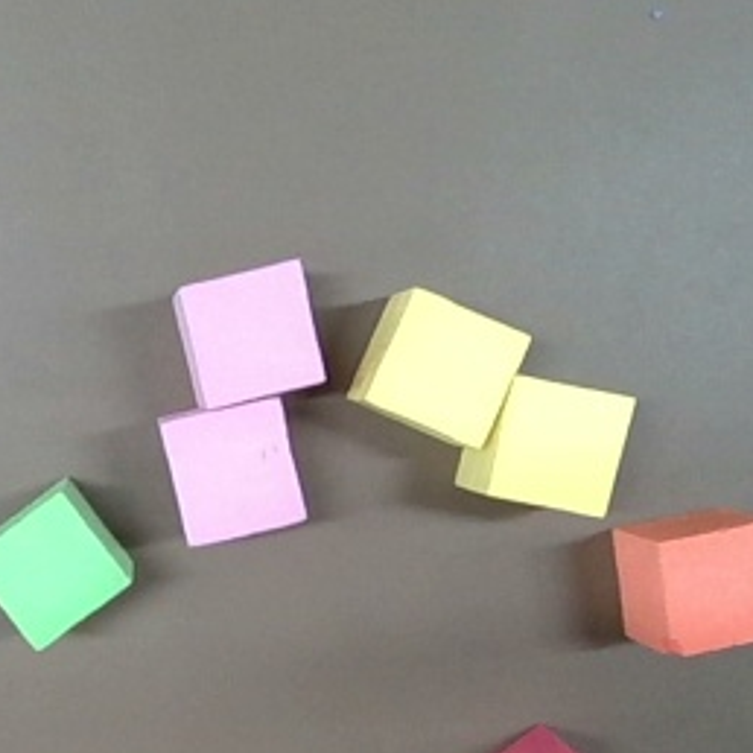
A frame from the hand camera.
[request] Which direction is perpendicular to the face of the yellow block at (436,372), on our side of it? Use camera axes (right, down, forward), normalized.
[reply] [0.20, 0.01, -0.98]
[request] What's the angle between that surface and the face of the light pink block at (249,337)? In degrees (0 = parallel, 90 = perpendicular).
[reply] 0°
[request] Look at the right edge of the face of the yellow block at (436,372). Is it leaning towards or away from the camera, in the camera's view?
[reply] away
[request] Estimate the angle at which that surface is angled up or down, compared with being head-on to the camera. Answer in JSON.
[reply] {"direction": "none", "degrees": 0}
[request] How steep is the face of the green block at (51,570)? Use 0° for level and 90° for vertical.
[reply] 2°
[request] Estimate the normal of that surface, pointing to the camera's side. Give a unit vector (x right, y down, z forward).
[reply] [0.18, -0.02, -0.98]
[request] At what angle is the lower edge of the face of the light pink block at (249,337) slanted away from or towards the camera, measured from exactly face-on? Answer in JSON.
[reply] {"direction": "towards", "degrees": 2}
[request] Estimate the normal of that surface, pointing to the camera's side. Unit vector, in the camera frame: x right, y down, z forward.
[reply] [0.20, 0.00, -0.98]
